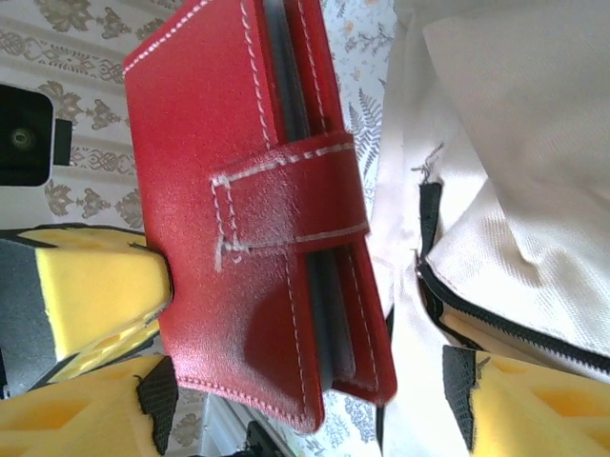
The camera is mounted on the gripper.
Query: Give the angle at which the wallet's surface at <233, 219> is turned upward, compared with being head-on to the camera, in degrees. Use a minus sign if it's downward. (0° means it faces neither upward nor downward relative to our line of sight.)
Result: -8
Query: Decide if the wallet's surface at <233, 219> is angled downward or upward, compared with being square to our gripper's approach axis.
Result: upward
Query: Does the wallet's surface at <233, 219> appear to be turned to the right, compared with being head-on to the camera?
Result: nope
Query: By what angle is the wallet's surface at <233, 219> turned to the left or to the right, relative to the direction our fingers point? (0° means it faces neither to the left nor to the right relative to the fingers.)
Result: 40° to the left
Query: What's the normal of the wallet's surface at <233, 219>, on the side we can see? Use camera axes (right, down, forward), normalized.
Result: [-0.63, 0.11, -0.77]
